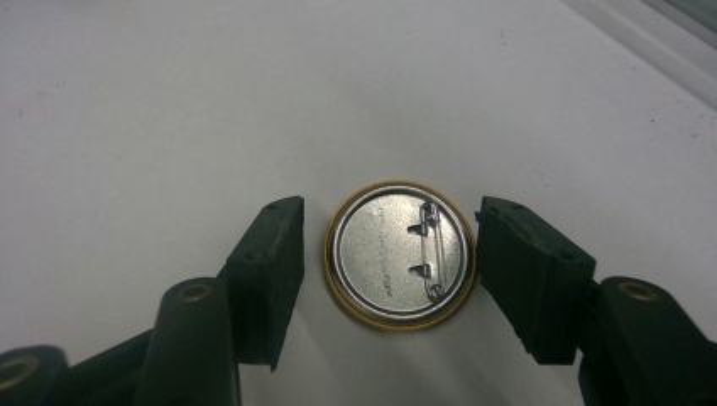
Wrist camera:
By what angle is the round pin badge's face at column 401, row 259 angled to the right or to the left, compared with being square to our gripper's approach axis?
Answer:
2° left
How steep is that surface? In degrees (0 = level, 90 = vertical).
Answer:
0°
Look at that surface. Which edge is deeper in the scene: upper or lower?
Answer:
Upper
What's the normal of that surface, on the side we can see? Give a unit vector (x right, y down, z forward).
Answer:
[-0.01, -0.35, -0.93]
